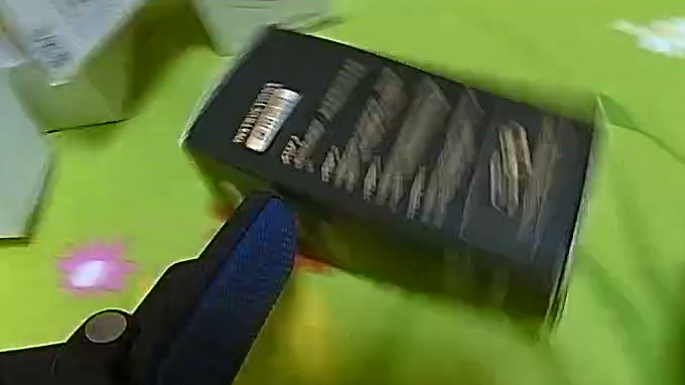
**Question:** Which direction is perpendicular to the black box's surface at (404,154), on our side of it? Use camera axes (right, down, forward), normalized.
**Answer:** [-0.18, -0.42, -0.89]

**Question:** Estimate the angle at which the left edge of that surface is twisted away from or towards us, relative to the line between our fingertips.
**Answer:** Towards us by 4 degrees

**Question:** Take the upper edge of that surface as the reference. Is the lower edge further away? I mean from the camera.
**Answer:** No

